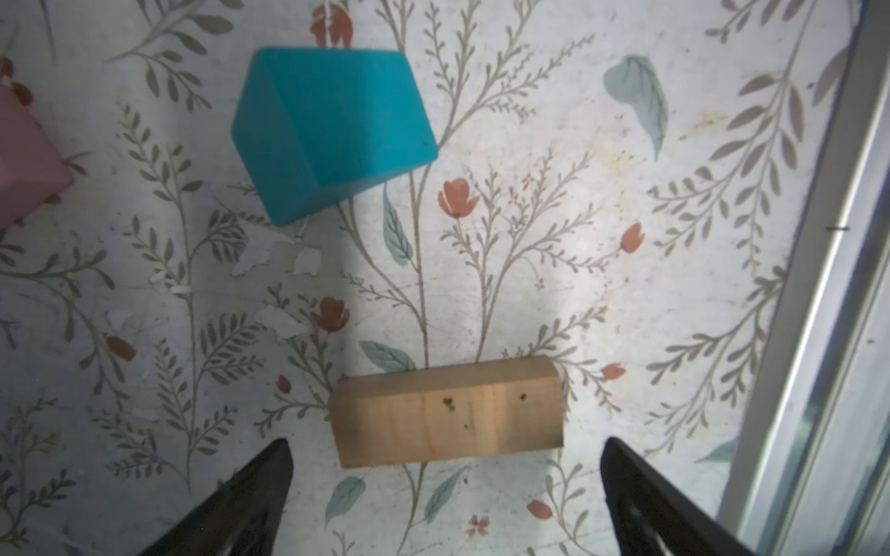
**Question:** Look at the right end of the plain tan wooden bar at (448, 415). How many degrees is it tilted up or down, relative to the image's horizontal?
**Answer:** 8 deg up.

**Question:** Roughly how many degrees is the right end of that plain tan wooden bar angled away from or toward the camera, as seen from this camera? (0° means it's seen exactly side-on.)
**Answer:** 7 deg toward the camera.

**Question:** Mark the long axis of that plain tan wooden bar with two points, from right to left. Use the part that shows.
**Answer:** (564, 398) and (328, 432)

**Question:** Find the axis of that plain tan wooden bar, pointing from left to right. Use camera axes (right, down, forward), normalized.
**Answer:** (0.99, -0.16, -0.06)

